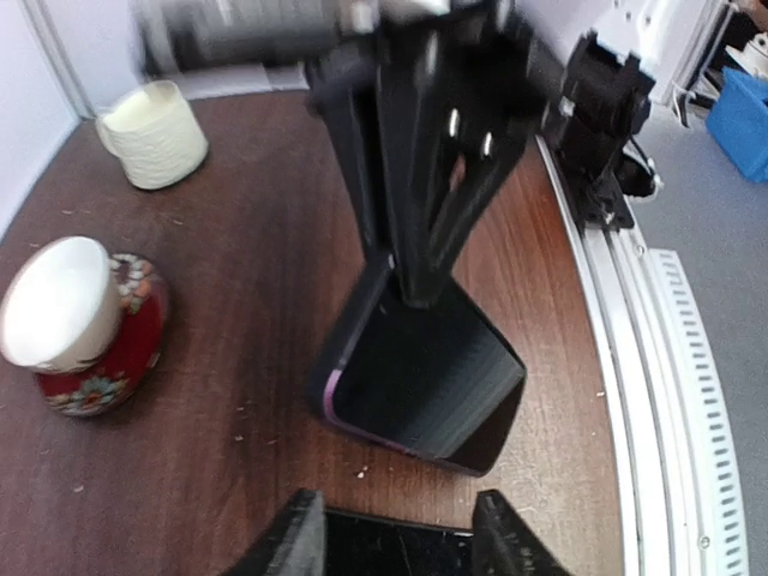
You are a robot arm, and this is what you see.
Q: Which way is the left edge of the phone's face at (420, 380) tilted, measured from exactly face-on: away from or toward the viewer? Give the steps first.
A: Normal (right, down, forward): [0.72, 0.11, -0.69]
Result: toward the viewer
